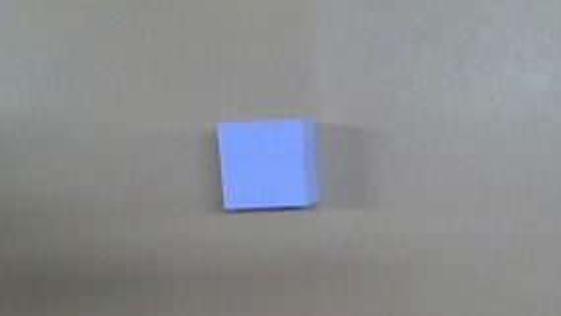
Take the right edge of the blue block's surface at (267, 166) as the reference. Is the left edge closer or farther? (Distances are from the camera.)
farther
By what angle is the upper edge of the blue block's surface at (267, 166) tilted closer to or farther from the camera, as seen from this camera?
closer by 4 degrees
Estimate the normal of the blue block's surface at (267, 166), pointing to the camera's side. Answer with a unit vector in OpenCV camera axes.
[-0.16, 0.05, -0.99]
